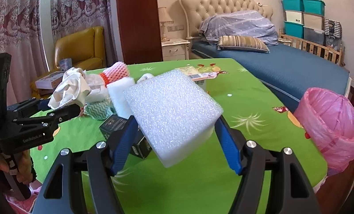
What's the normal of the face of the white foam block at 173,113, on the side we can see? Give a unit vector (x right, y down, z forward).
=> [0.04, -0.45, -0.89]
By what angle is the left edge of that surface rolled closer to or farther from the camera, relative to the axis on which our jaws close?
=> 2° closer
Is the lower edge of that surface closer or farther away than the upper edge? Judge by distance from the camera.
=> Closer
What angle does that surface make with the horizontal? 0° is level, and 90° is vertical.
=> 29°
